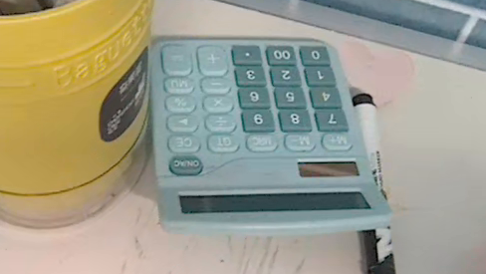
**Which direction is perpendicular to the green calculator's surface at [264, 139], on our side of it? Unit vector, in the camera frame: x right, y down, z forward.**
x=0.14, y=-0.67, z=-0.73

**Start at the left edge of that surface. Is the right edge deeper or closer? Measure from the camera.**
deeper

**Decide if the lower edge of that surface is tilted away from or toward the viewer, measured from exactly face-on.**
toward

